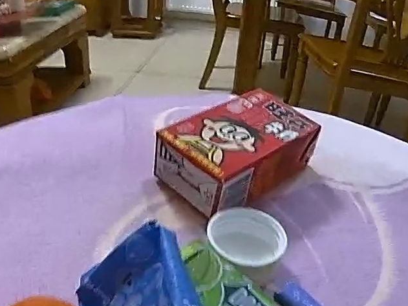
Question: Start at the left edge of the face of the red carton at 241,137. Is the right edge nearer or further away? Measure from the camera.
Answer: Further away.

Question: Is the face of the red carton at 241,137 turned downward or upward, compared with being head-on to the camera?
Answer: Up.

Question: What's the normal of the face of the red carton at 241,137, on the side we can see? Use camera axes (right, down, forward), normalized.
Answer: [0.10, -0.77, -0.62]

